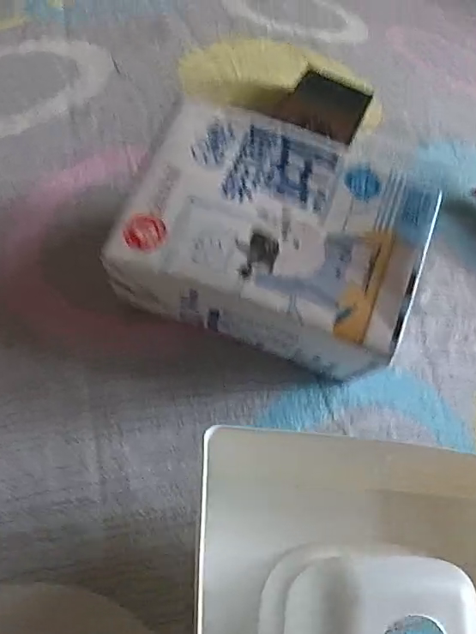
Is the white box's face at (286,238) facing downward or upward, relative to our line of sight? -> Up
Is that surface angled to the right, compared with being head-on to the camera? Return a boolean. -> True
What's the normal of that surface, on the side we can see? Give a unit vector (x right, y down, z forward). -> x=0.11, y=-0.30, z=-0.95
